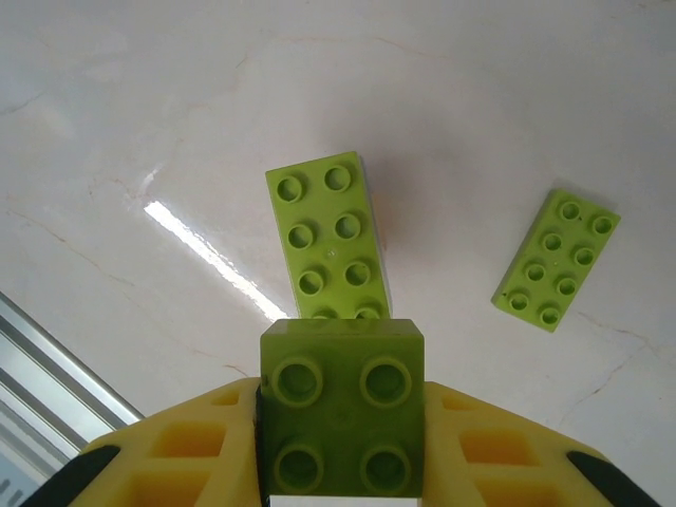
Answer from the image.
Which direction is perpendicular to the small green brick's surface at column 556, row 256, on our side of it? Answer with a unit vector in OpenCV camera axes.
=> [-0.18, 0.13, -0.97]
